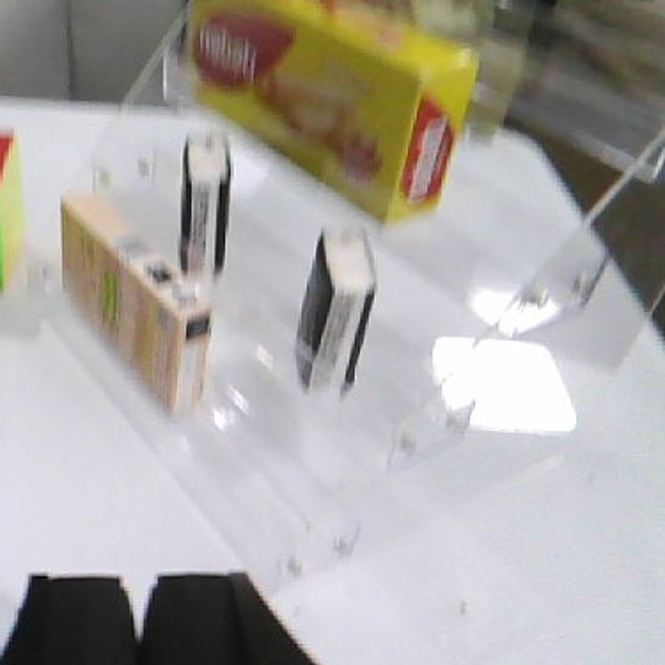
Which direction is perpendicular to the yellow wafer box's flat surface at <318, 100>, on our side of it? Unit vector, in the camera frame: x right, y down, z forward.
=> x=-0.75, y=0.32, z=-0.58
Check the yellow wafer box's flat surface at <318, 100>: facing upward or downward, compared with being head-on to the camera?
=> Down
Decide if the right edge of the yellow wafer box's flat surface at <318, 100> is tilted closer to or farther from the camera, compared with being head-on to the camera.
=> Closer
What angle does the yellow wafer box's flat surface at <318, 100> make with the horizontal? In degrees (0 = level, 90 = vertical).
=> 87°
